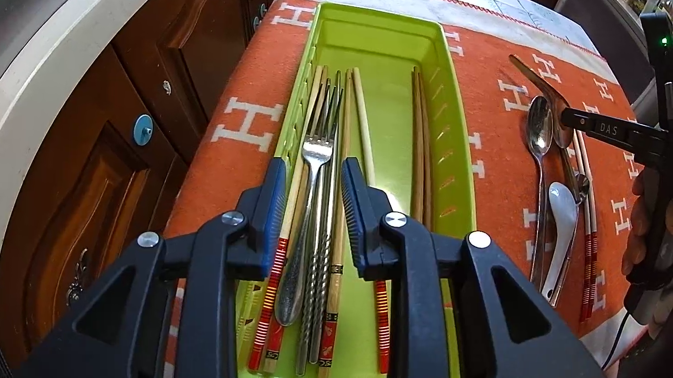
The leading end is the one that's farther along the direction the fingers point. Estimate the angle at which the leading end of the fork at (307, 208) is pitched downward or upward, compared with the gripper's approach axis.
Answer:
Upward by 35°.
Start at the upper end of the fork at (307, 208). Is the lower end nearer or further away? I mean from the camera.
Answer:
Nearer.
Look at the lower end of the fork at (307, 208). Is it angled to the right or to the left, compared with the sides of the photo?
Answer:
To the left.
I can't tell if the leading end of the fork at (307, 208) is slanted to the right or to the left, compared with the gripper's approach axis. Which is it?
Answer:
To the right.
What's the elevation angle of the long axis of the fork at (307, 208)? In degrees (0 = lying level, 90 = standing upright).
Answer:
0°.
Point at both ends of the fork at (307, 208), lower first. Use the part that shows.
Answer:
(283, 325) and (328, 88)
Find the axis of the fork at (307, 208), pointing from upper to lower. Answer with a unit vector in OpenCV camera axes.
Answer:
[-0.12, 0.92, -0.37]
